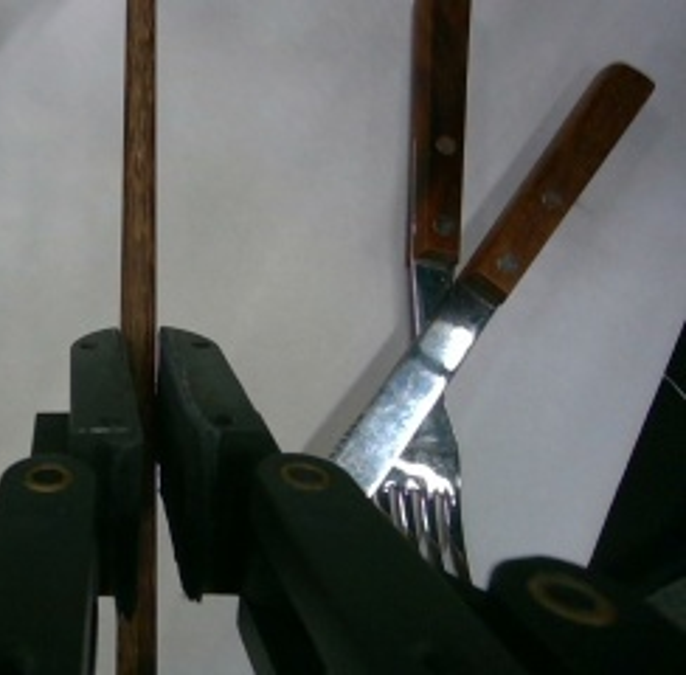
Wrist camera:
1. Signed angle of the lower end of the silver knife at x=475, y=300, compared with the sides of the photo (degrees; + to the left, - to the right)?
35
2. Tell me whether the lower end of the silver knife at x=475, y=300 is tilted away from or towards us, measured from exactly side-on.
towards us
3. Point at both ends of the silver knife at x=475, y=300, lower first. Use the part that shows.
x=348, y=481 and x=637, y=69
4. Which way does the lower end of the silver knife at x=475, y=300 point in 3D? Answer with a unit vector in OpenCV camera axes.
[-0.52, 0.76, -0.39]
